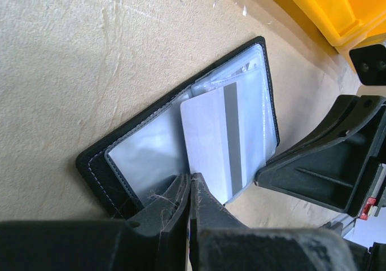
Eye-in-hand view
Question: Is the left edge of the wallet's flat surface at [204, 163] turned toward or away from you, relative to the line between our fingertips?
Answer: toward me

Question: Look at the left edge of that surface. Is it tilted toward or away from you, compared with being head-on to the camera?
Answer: toward me

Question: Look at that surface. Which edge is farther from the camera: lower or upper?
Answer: the lower edge

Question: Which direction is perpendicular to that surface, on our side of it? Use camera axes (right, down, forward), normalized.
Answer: (0.65, 0.20, -0.74)

